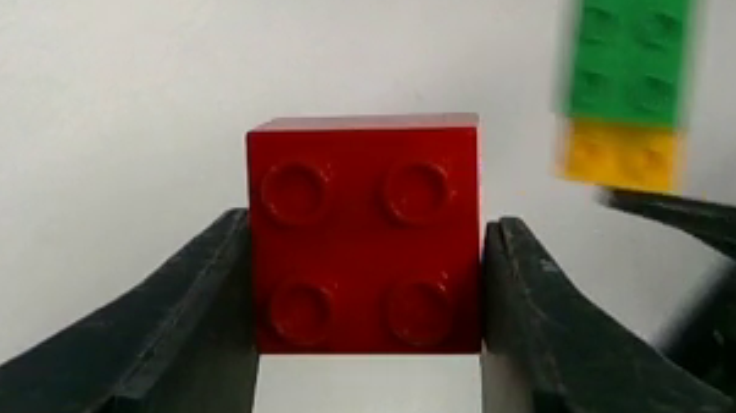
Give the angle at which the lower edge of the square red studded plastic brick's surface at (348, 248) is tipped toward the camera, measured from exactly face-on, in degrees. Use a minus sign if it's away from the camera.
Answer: -14
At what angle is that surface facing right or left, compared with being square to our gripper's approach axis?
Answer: 6 degrees left
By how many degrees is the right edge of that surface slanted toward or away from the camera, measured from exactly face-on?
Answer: 8 degrees toward
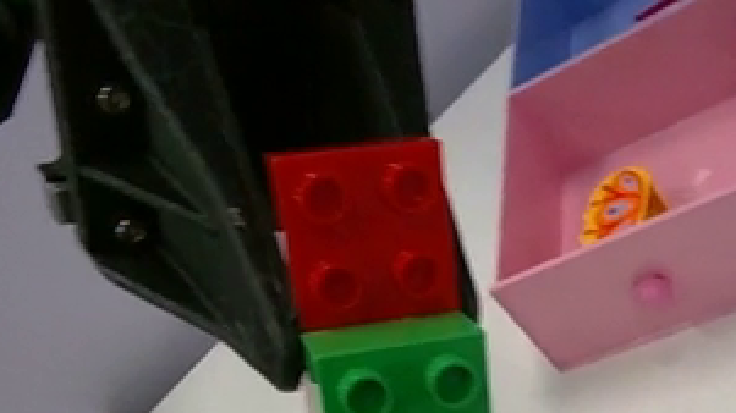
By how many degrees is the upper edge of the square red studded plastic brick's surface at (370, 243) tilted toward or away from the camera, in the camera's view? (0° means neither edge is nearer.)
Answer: 3 degrees toward
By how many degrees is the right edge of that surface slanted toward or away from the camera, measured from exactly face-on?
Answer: 8 degrees away
